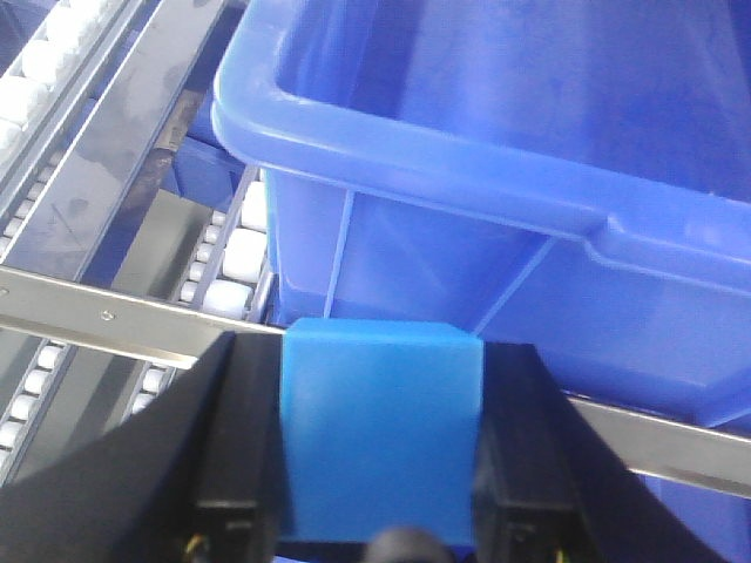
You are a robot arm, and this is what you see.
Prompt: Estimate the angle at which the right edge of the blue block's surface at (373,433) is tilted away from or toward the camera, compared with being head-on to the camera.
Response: 4 degrees away from the camera

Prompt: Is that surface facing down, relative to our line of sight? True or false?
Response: true

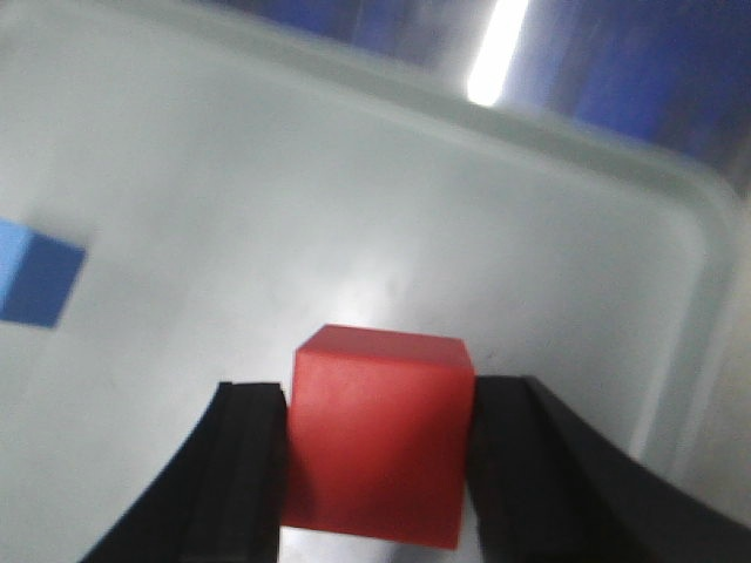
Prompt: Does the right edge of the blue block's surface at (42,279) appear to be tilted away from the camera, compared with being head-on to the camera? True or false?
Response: true

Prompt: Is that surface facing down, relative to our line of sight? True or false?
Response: true

